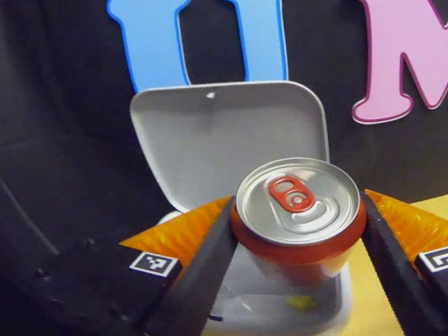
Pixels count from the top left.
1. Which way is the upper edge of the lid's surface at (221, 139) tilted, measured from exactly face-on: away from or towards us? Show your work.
Normal (right, down, forward): x=-0.19, y=0.65, z=-0.74
Result: towards us
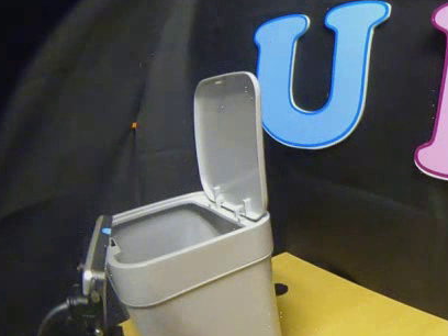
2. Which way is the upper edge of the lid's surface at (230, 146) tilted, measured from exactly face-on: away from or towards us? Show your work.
Normal (right, down, forward): x=-0.88, y=0.22, z=-0.42
Result: towards us
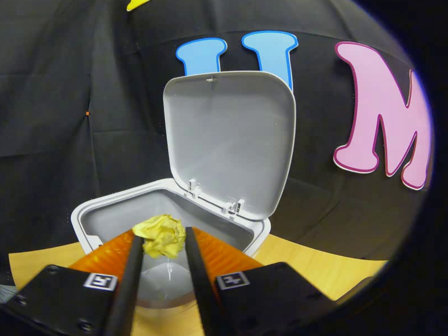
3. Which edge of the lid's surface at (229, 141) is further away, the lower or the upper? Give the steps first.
Normal (right, down, forward): x=-0.57, y=0.32, z=-0.76
Result: the lower edge
